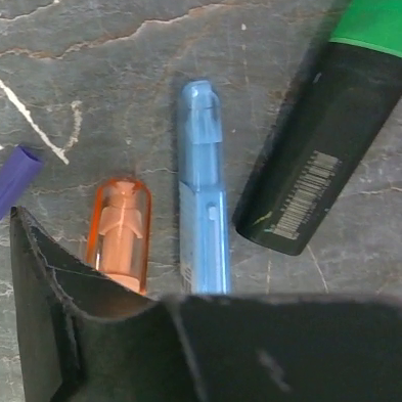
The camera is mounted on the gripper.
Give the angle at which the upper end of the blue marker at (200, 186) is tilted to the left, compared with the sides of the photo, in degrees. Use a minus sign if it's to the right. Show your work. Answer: Ends: upper (193, 81); lower (207, 293)
Result: 4
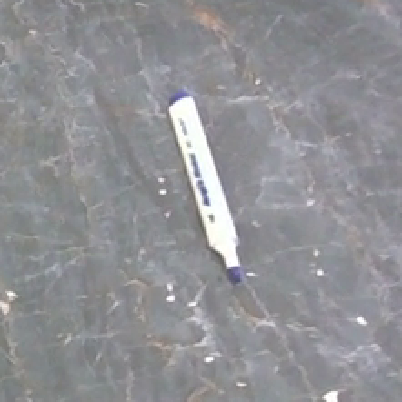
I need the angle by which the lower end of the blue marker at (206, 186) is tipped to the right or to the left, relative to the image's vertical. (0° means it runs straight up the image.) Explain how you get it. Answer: Ends: lower (236, 283); upper (176, 93)
Result: Right by 18 deg.
